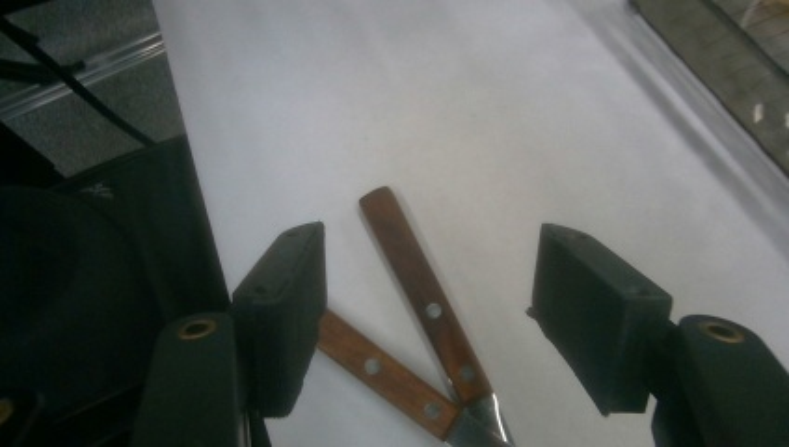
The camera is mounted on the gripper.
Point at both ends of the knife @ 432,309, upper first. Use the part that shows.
372,191 and 502,446
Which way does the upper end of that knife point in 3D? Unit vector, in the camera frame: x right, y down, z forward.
[-0.42, -0.83, 0.37]
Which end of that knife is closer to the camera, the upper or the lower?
The lower end
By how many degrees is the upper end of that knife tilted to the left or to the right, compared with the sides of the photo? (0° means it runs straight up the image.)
To the left by 27 degrees
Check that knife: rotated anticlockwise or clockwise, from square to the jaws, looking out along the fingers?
Anticlockwise
